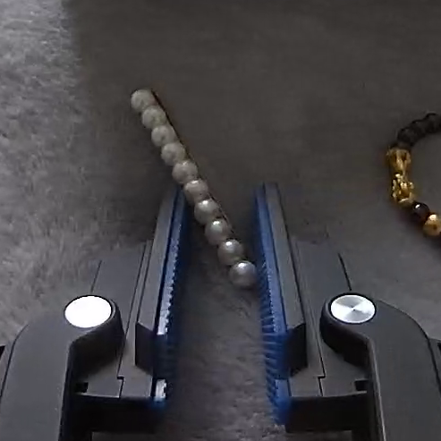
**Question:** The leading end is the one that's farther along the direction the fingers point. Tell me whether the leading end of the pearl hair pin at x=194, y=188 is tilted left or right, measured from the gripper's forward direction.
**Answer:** Left.

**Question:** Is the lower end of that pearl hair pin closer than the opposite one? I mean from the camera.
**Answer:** Yes.

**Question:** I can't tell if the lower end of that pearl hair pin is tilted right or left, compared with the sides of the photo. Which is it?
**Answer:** Right.

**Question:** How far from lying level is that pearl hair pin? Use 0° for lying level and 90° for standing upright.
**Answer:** 2 degrees.

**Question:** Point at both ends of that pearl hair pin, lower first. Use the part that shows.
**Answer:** x=252, y=286 and x=138, y=89

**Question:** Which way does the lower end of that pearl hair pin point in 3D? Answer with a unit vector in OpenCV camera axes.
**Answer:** (0.47, 0.80, -0.38)

